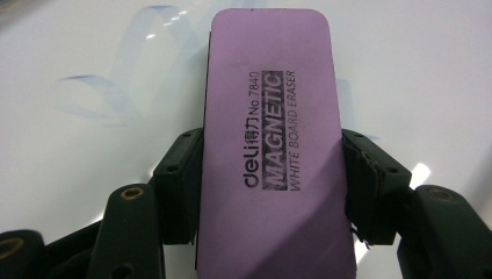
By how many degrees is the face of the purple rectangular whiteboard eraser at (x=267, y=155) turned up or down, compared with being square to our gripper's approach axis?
33° up.
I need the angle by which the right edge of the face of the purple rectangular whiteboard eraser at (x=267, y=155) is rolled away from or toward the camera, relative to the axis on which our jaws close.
0°.
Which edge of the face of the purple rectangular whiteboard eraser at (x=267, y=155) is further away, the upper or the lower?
The upper edge.
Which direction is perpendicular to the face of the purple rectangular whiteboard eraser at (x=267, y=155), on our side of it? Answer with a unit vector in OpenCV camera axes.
x=0.01, y=-0.27, z=-0.96
